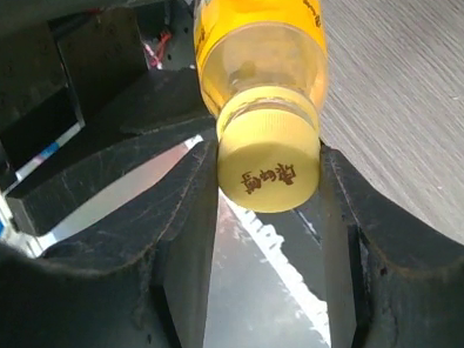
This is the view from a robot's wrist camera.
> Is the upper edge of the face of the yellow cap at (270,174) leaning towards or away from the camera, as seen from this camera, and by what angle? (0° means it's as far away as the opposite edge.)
Towards by 36 degrees
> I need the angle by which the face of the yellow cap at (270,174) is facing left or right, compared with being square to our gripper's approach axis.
0 degrees
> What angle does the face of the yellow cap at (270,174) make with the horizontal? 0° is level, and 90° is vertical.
40 degrees
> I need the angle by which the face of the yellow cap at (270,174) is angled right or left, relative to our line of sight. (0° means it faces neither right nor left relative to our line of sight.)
Left by 1 degree
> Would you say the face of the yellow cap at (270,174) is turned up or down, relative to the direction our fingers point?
Up
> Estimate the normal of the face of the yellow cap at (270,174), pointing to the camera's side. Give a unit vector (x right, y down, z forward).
x=-0.07, y=0.59, z=-0.81
